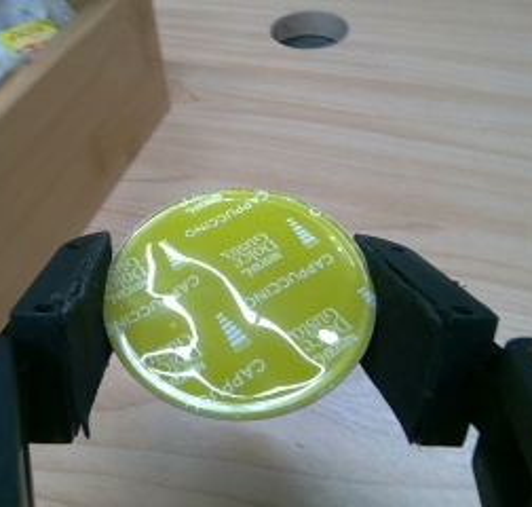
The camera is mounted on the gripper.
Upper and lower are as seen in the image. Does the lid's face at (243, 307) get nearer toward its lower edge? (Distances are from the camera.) yes
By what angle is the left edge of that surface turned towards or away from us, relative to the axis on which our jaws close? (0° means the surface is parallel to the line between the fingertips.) 7° away from us
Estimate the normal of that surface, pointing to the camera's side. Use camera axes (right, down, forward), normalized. x=0.01, y=-0.58, z=-0.81
